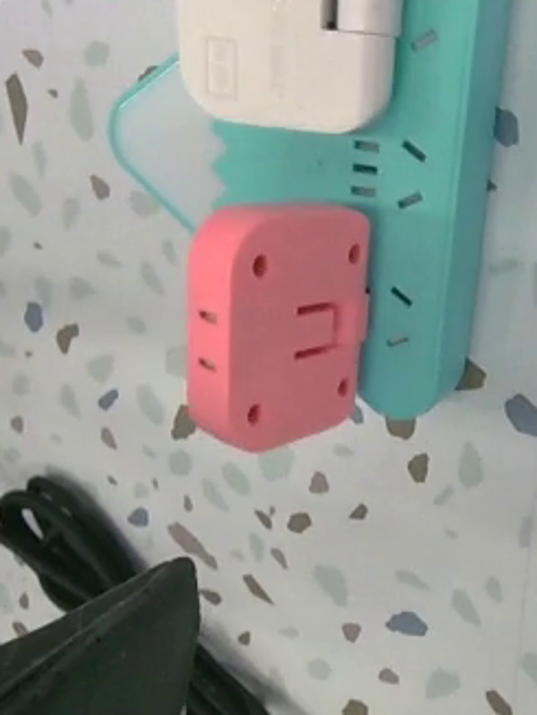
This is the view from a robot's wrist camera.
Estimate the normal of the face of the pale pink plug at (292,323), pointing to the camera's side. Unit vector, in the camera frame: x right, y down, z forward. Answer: [0.68, 0.25, -0.69]
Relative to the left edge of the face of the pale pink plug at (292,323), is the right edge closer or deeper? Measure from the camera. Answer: Deeper
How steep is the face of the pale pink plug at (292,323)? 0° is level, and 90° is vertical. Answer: 82°
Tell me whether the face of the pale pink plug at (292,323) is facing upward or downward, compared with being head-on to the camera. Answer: Down
